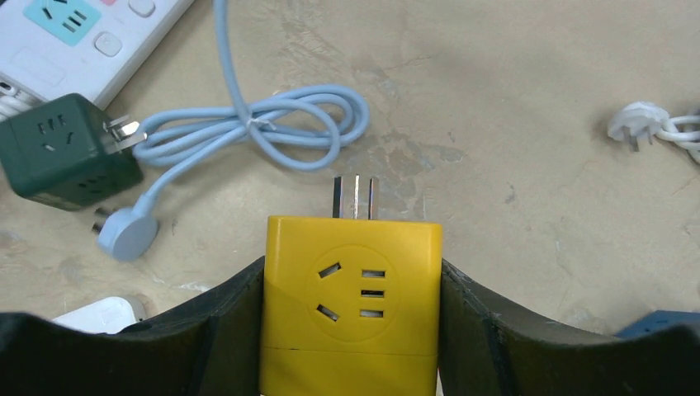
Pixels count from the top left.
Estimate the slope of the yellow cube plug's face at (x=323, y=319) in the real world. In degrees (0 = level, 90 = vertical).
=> 8°.
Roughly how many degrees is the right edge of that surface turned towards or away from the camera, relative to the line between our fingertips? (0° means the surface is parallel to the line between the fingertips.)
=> Away from the camera by 1°.
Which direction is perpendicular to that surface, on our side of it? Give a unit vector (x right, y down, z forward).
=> x=0.00, y=-0.13, z=-0.99
